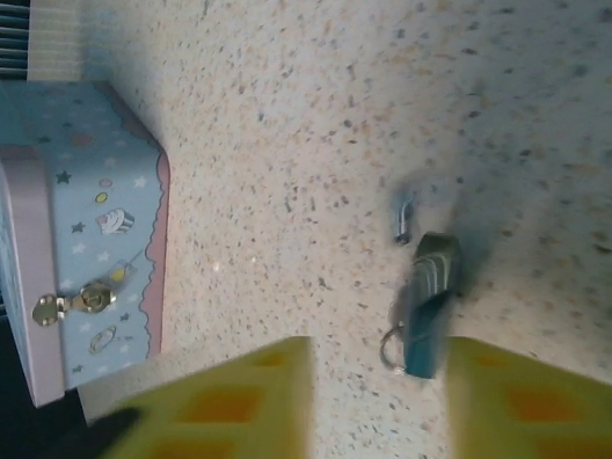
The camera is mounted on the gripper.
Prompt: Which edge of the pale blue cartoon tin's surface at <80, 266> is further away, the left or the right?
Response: right

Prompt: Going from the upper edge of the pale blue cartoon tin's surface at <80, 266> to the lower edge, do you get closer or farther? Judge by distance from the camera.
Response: farther

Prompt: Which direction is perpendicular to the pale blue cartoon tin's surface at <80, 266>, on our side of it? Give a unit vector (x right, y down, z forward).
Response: x=0.60, y=0.55, z=-0.58

